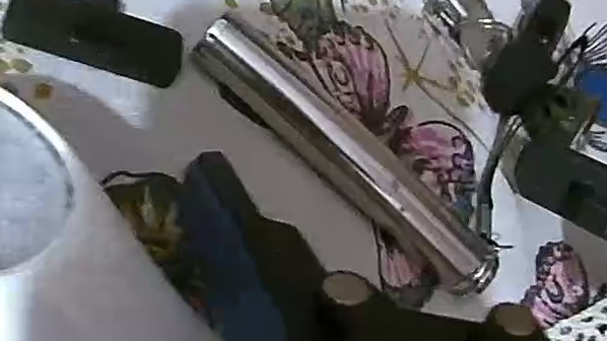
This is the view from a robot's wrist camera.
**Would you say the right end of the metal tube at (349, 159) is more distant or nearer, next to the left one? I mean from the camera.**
More distant.

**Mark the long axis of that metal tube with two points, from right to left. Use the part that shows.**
(487, 286) and (202, 35)

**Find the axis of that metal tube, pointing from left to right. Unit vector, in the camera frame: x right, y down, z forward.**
[0.75, 0.63, 0.21]

